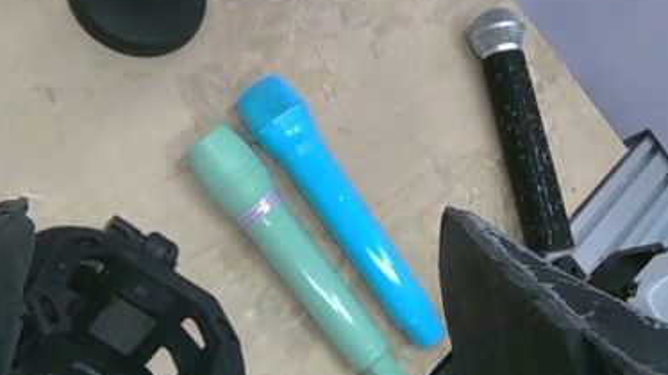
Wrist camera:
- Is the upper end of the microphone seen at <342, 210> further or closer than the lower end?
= closer
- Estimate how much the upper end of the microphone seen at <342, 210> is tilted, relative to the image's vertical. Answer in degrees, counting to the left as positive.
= 35
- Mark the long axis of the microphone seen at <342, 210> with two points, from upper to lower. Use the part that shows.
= <255, 83> and <435, 344>
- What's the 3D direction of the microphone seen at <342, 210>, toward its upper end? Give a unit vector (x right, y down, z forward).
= (-0.56, -0.81, -0.15)
